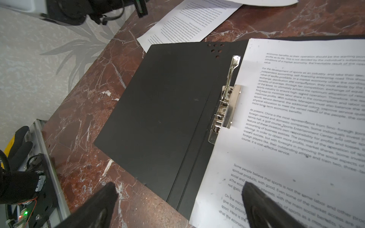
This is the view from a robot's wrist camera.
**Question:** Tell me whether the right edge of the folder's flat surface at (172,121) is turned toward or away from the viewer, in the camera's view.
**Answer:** toward

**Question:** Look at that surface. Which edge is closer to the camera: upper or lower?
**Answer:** lower

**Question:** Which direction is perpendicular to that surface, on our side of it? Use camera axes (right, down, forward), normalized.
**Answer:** (-0.37, -0.42, -0.83)

